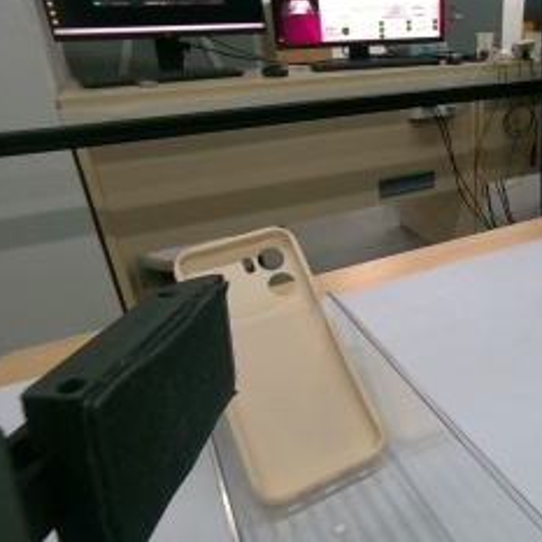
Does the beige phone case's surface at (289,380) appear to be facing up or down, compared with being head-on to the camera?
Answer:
up
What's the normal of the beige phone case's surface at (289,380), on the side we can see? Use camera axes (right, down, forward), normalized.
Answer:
x=-0.01, y=-0.49, z=-0.87
